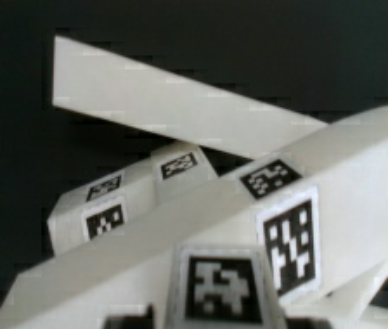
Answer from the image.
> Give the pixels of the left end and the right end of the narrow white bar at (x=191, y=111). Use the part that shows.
(x=53, y=74) and (x=322, y=145)
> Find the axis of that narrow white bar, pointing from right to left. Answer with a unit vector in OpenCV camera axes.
x=-0.96, y=-0.11, z=-0.27
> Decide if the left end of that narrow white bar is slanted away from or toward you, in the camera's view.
Toward me.
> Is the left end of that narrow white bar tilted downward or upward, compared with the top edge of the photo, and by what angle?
Upward by 15°.
